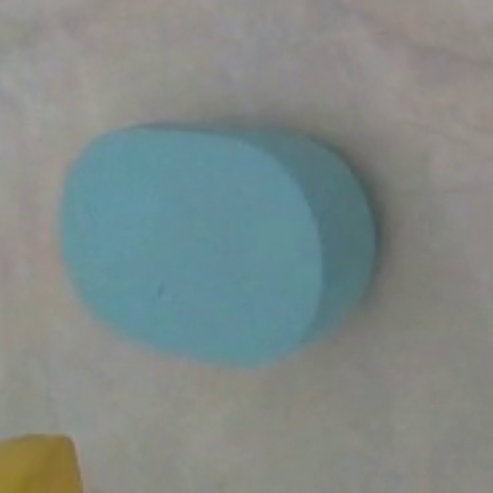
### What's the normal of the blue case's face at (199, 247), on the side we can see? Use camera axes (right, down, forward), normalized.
(-0.57, 0.17, -0.80)

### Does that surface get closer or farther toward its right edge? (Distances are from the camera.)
Closer

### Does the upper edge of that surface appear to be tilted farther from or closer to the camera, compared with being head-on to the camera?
Closer

